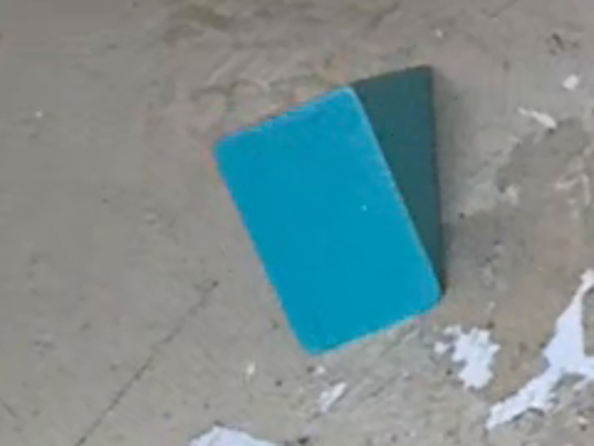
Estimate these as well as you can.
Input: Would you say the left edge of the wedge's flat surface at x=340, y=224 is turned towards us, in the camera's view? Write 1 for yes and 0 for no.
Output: 0
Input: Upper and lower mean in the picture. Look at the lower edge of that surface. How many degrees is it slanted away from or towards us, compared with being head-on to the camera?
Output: Away from us by 9 deg
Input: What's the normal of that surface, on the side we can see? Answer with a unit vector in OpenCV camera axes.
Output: [-0.38, 0.15, -0.91]
